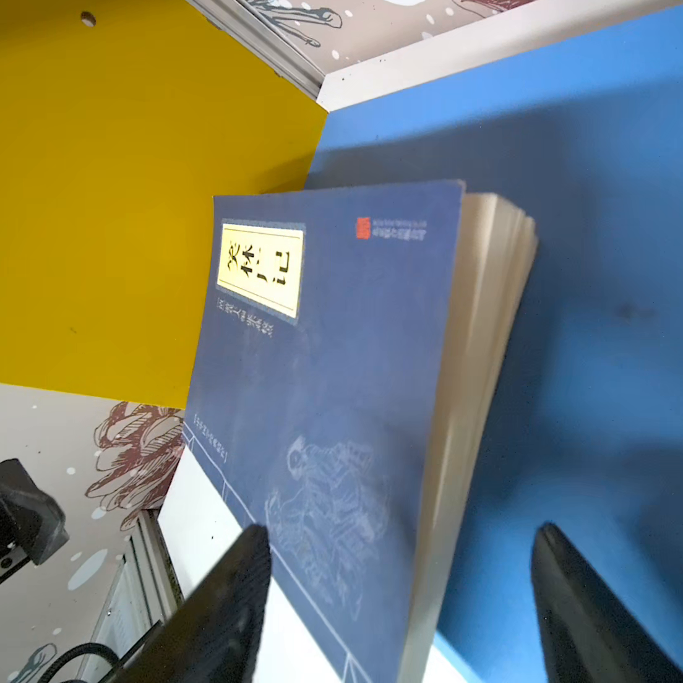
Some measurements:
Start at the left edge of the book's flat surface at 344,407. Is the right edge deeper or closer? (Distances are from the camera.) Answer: closer
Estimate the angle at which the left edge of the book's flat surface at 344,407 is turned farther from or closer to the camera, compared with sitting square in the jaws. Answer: farther by 48 degrees
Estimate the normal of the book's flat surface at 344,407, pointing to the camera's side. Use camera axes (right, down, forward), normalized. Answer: [-0.83, -0.06, -0.56]
